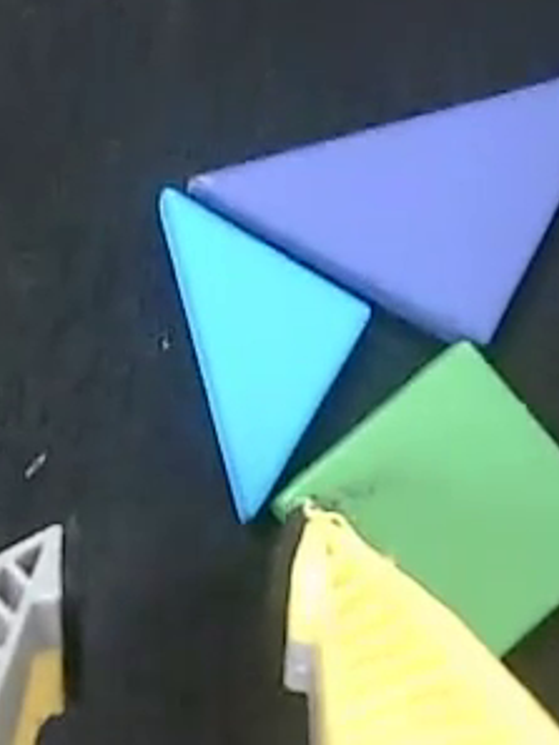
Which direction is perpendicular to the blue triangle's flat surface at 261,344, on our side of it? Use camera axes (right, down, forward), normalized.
(0.09, -0.15, -0.98)
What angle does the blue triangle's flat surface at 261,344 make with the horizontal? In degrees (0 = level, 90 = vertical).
3 deg
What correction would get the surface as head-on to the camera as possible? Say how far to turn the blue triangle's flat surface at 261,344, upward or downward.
Turn it down by 10 deg
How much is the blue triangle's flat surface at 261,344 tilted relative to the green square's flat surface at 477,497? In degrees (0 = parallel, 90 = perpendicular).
3 deg
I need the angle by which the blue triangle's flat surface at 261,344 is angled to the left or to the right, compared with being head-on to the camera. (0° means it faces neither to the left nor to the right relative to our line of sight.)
Right by 5 deg
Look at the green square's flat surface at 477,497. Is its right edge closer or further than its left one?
Further
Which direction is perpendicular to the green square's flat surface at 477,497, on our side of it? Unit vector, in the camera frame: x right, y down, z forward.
(0.15, -0.17, -0.97)
